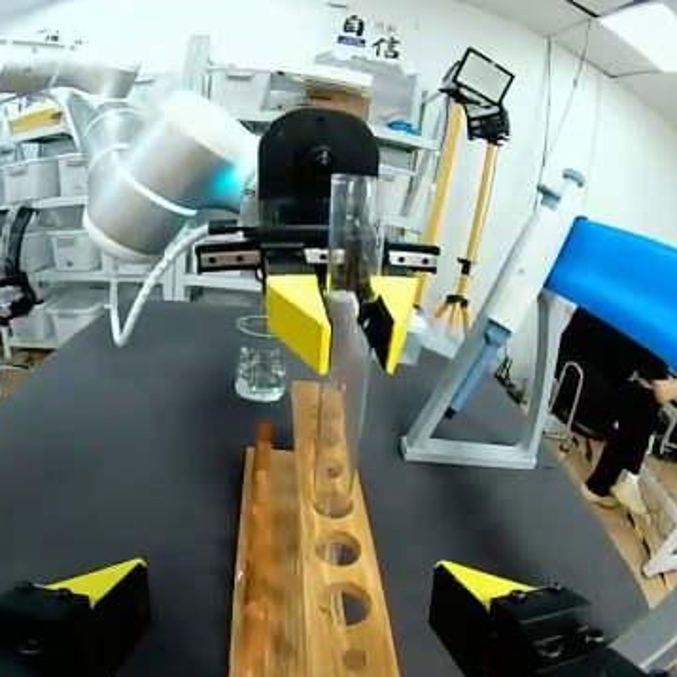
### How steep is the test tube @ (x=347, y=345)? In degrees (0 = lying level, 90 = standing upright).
84 degrees

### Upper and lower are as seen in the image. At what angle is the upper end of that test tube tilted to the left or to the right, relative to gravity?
to the left by 6 degrees

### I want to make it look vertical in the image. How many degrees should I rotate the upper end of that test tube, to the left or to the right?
turn it to the left by 5 degrees

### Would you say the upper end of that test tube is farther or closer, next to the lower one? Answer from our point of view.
closer

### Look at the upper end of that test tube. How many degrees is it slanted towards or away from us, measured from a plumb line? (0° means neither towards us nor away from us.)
away from us by 1 degree

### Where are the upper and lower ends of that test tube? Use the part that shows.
(x=357, y=175) and (x=330, y=517)

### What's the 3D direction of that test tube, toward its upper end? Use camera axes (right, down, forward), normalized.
(0.07, -0.95, -0.31)

